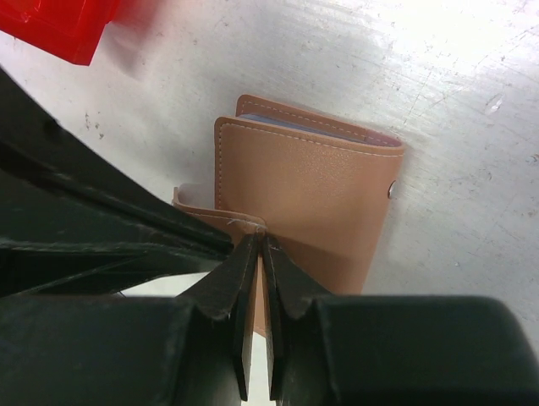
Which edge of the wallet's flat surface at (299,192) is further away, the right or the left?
left

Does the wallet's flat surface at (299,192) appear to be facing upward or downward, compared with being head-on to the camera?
down

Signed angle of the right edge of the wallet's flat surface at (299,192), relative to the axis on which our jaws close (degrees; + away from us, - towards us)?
-28

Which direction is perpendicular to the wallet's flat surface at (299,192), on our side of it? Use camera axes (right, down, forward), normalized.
x=-0.46, y=0.30, z=-0.84

